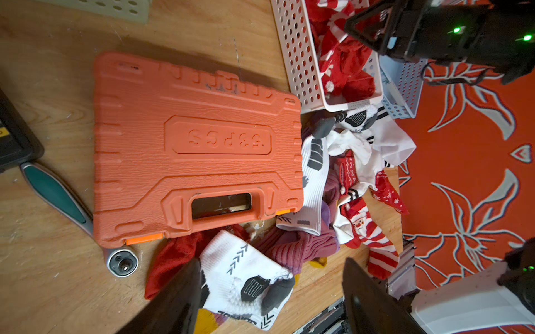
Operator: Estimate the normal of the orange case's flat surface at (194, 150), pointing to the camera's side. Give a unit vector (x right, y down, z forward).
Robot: x=0.53, y=-0.01, z=-0.85
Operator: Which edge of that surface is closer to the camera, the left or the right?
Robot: Left.
